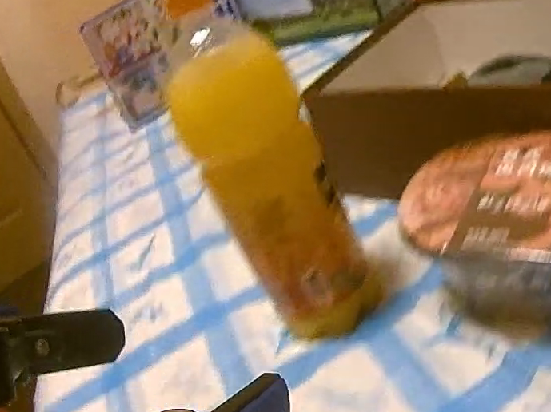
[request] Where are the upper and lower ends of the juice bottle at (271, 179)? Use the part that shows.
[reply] (203, 23) and (346, 333)
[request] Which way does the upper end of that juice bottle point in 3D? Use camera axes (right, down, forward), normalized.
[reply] [-0.41, -0.84, -0.36]
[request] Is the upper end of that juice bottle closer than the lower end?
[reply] Yep
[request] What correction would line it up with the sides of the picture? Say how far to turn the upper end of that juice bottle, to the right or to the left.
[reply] Turn it right by 25 degrees
